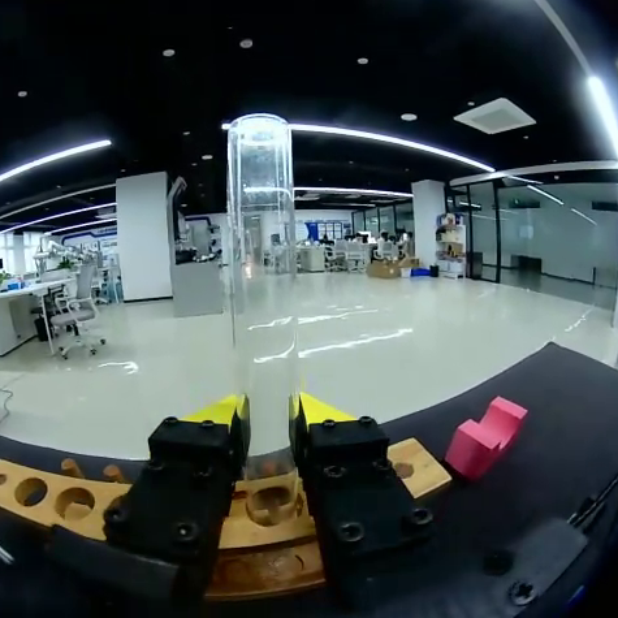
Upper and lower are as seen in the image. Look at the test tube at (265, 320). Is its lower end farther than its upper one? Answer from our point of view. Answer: yes
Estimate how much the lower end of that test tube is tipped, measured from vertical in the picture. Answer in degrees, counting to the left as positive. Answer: -2
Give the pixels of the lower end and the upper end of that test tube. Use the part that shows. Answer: (275, 524) and (259, 114)
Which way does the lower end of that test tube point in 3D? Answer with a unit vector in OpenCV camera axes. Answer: (0.02, 1.00, 0.09)
